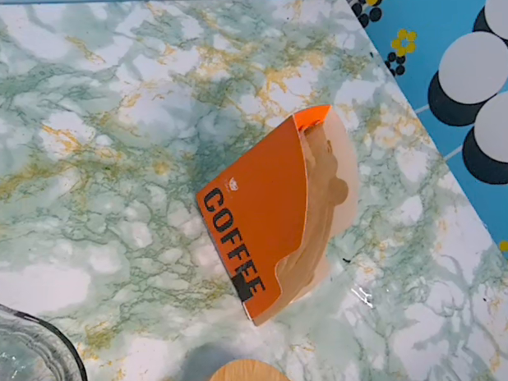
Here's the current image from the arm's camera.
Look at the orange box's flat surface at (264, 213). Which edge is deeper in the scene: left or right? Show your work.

Normal (right, down, forward): (-0.63, 0.12, -0.77)
Result: left

